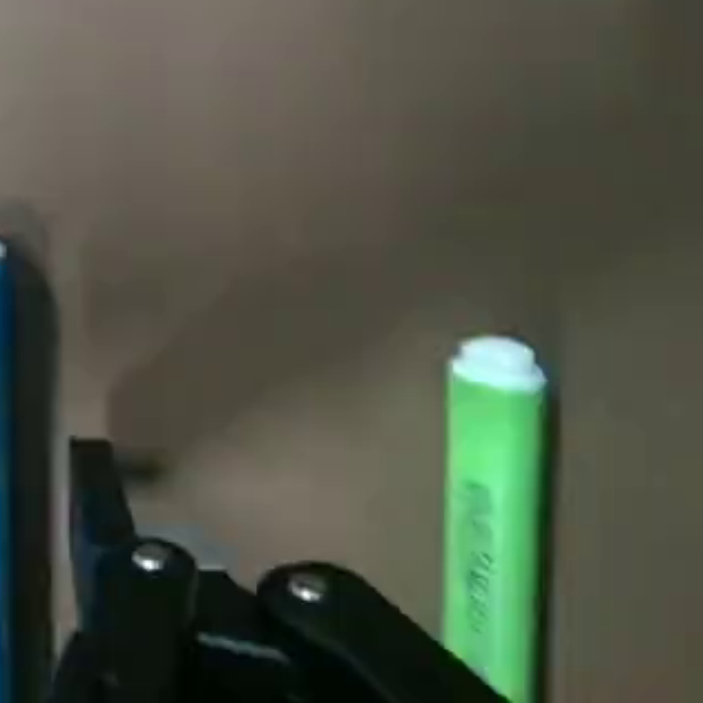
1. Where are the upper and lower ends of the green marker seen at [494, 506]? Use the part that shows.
[499, 337] and [489, 695]
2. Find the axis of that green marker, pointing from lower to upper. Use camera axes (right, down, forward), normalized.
x=0.04, y=-0.93, z=-0.35
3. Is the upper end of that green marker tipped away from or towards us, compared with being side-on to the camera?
Towards us
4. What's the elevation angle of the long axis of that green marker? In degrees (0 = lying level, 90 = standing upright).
1 degree
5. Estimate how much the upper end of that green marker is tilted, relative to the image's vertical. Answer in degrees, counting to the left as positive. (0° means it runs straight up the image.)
-2
